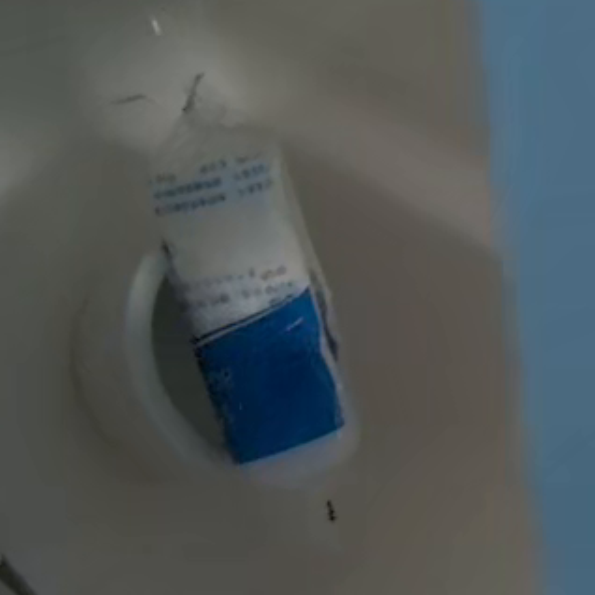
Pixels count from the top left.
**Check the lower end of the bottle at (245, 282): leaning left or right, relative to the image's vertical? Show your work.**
Ends: lower (301, 479); upper (189, 82)
Result: Right.

